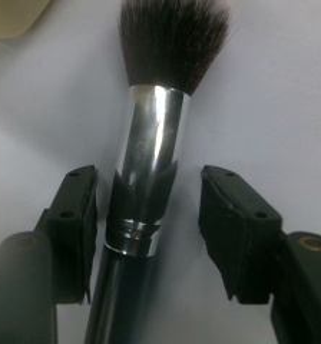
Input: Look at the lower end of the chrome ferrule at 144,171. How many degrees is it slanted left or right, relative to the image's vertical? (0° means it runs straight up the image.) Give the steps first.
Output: Ends: lower 127,255; upper 162,86
Result: 12 degrees left
